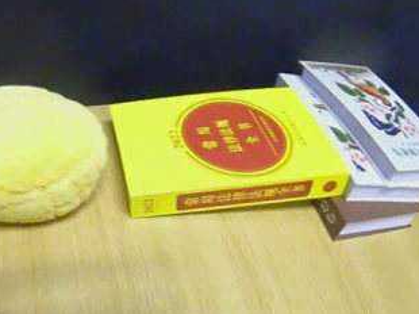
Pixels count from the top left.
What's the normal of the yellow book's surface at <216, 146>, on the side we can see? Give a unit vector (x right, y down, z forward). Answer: (0.07, -0.71, -0.70)
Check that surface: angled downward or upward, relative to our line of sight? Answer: upward
